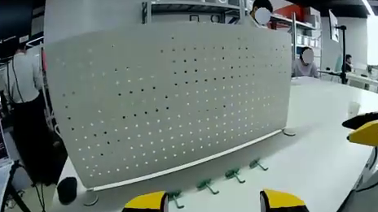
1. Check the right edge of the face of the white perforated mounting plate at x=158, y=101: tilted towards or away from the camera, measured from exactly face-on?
away
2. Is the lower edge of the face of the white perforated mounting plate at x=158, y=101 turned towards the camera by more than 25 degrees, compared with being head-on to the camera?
no
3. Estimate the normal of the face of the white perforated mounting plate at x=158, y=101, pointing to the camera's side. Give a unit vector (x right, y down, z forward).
[0.37, 0.25, -0.90]
